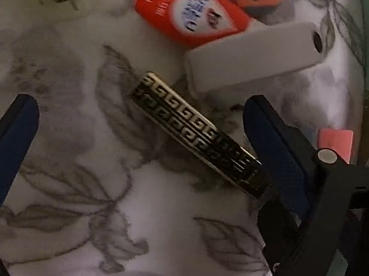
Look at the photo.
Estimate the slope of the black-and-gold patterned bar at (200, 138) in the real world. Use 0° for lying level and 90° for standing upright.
1 degree
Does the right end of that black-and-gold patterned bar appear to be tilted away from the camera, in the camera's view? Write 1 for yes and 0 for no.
1
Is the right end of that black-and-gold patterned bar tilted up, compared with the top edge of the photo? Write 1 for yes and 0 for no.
0
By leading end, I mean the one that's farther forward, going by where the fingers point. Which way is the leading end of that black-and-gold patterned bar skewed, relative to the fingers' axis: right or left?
left
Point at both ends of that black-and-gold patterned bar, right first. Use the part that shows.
(267, 189) and (135, 83)
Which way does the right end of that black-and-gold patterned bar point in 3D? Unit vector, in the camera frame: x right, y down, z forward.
x=0.75, y=0.63, z=0.20
